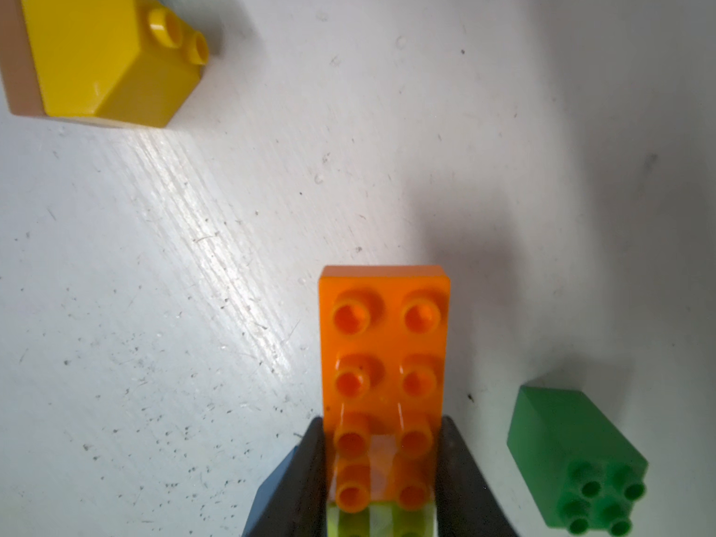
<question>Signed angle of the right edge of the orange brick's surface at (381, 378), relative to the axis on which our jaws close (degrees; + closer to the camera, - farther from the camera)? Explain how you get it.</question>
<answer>Normal (right, down, forward): x=0.00, y=0.22, z=-0.98
Line between the fingertips: x=1.00, y=0.01, z=-0.07
Result: -4</answer>
